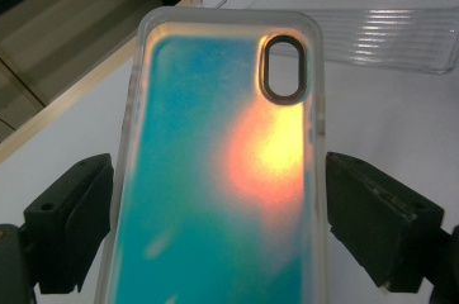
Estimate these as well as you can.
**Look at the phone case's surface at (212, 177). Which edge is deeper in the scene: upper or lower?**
Upper.

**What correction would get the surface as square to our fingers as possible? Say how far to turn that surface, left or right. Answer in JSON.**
{"turn": "right", "degrees": 3}

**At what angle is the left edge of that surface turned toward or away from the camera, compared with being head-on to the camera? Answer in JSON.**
{"direction": "toward", "degrees": 2}

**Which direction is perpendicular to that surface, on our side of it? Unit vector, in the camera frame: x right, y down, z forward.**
x=0.09, y=-0.27, z=-0.96

